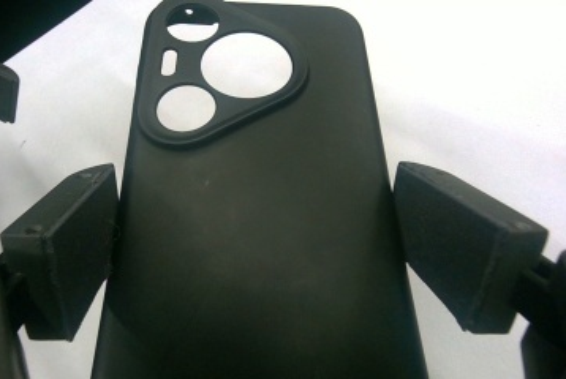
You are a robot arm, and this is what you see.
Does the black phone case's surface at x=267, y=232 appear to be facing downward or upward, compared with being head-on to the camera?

Up.

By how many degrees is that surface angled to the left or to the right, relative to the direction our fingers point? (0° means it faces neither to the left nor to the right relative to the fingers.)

0°.

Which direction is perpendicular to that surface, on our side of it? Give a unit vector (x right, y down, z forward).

[0.15, -0.35, -0.92]

